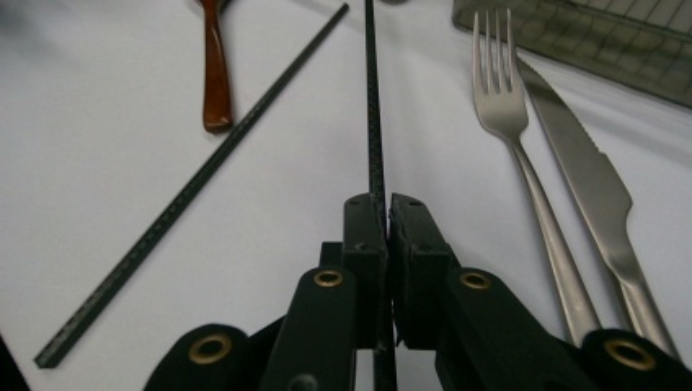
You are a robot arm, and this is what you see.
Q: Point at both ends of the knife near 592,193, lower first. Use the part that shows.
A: 670,358 and 529,56
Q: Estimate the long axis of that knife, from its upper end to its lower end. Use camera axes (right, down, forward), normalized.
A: x=0.02, y=0.85, z=-0.53
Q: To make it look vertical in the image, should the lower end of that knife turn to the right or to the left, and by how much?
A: turn it 25° left
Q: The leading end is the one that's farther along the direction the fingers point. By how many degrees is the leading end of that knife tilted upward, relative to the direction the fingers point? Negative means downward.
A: 40
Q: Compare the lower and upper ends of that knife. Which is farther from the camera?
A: upper
